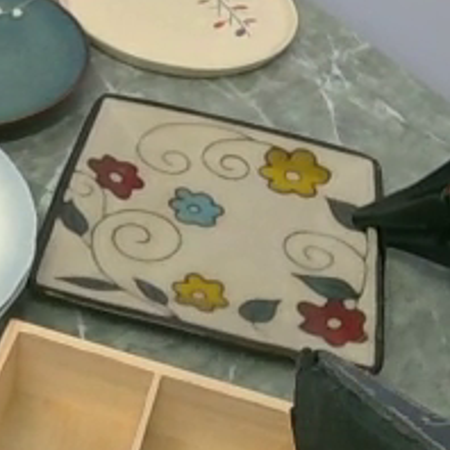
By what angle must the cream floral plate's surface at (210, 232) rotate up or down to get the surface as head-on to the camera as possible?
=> turn it down by 47 deg
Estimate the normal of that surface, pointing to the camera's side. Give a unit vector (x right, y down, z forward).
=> x=0.22, y=-0.72, z=-0.66
